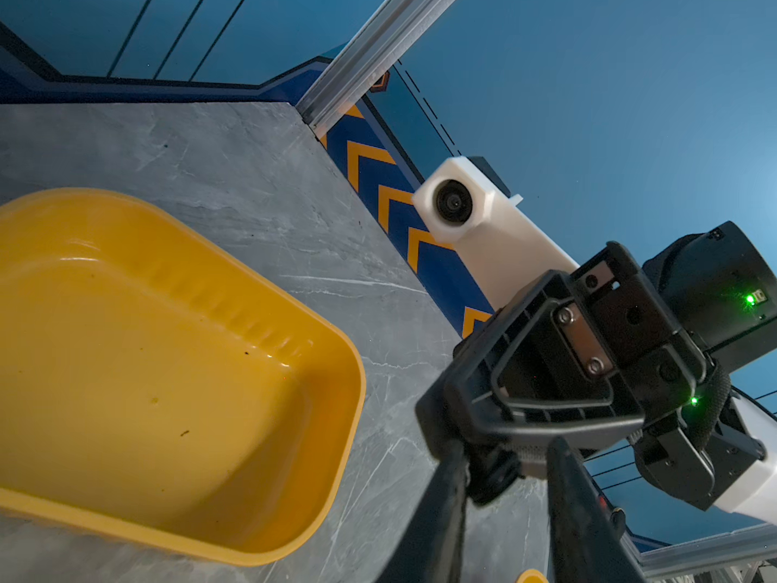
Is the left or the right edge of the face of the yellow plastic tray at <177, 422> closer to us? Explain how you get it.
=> Normal (right, down, forward): (0.65, -0.44, -0.62)
Result: the left edge
